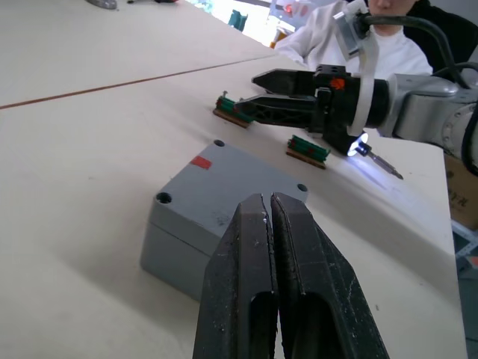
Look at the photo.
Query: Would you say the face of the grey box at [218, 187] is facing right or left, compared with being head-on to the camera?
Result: right
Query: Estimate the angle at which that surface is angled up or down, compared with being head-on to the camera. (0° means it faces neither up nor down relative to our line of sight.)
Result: 49° up
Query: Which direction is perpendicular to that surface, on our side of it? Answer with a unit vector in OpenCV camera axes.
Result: (0.35, -0.74, -0.58)
